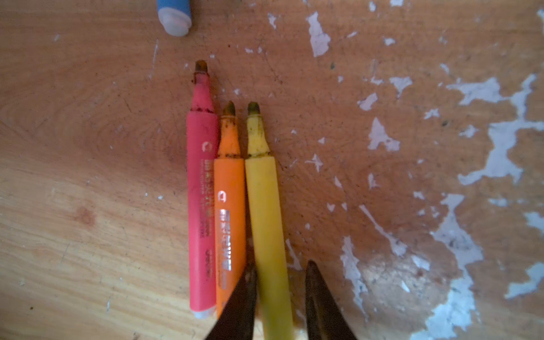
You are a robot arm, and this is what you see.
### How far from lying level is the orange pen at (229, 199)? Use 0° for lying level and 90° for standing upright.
3°

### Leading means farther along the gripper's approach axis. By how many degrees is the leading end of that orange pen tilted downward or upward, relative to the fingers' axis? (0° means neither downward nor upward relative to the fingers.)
63° up

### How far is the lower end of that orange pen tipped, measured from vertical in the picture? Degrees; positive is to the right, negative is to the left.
0

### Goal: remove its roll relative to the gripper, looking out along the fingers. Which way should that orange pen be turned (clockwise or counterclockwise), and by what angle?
0°

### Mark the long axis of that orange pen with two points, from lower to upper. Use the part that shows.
(229, 315) and (230, 101)

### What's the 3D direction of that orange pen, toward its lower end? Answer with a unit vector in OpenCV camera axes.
(0.00, 1.00, 0.03)

